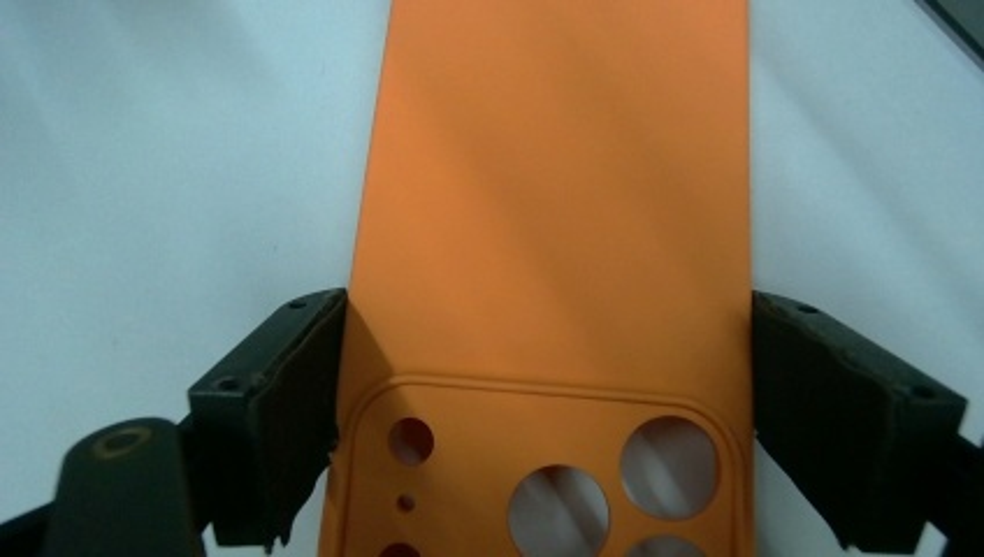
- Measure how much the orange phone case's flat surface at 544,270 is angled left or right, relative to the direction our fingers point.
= 2 degrees left
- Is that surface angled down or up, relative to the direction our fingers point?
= up
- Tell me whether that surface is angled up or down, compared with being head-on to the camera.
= up
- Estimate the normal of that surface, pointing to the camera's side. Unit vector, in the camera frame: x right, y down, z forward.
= [-0.03, -0.23, -0.97]
